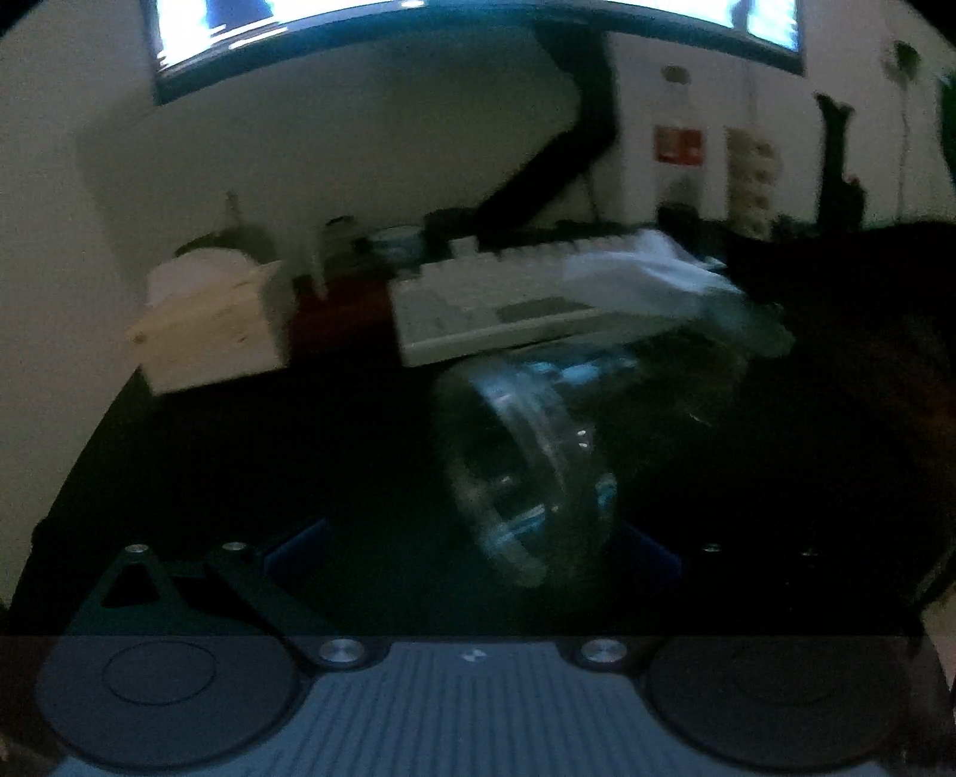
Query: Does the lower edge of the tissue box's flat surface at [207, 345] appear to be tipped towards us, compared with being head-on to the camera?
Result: nope
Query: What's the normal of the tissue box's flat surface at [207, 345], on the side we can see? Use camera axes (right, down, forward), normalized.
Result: (0.16, 0.52, -0.84)
